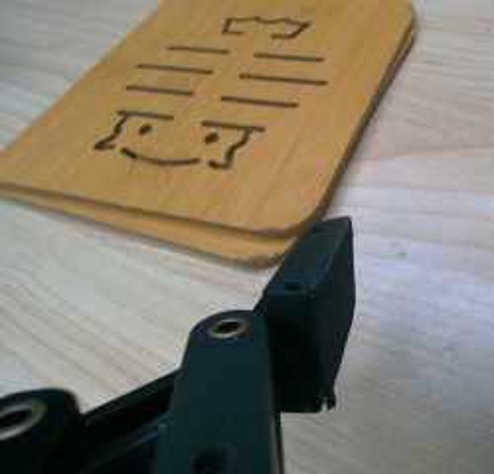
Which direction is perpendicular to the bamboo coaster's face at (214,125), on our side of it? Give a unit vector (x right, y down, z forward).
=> [-0.39, -0.54, -0.75]
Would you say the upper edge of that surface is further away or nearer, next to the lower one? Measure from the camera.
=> Further away
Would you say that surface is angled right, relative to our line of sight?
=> Nope
